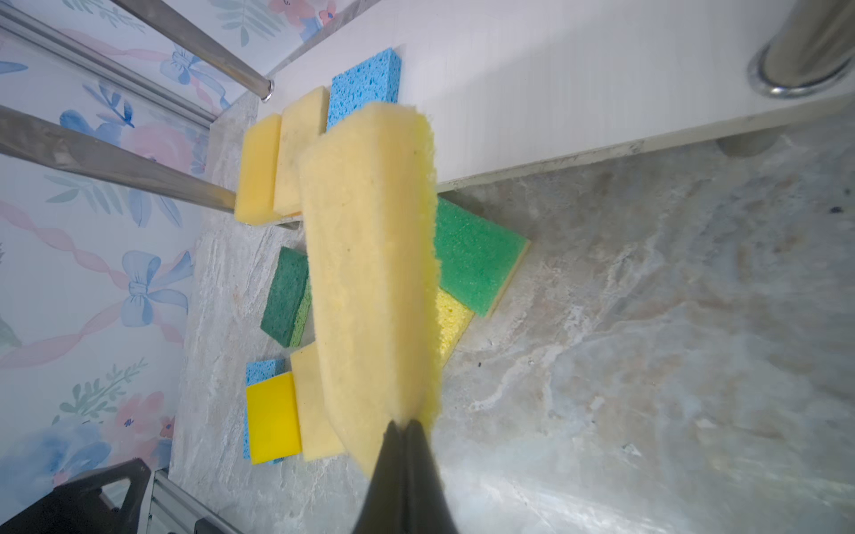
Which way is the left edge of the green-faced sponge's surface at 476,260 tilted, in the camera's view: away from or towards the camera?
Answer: Away.
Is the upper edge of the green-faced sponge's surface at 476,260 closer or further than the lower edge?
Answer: Further.
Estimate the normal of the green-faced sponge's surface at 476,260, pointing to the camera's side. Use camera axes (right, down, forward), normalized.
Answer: x=-0.53, y=-0.12, z=-0.84
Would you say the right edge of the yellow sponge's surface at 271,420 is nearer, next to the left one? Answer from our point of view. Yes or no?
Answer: Yes.
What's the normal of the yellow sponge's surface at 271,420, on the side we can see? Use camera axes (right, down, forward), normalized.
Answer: x=-0.29, y=-0.24, z=-0.93
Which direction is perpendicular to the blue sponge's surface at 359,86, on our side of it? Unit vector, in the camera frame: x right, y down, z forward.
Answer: x=-0.54, y=-0.14, z=-0.83
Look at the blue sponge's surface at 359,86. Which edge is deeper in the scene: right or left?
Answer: Left.
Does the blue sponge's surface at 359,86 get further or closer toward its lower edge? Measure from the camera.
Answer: Closer.
